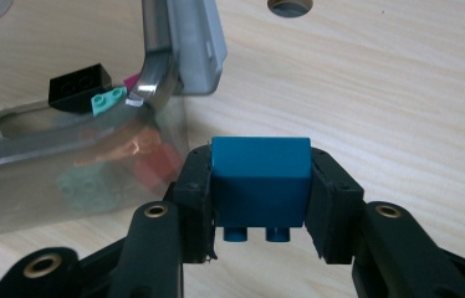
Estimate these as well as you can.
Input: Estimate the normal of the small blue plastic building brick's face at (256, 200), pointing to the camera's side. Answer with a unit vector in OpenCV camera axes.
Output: x=-0.03, y=0.40, z=-0.92
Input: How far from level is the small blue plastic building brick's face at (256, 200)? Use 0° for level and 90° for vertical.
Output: 49°
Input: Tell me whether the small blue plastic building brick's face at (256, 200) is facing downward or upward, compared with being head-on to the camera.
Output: downward
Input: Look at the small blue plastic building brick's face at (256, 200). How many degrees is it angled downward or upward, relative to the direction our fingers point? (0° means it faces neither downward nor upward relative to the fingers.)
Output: downward by 6°
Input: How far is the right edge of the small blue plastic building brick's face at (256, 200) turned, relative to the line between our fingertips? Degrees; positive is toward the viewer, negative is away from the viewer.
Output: 2
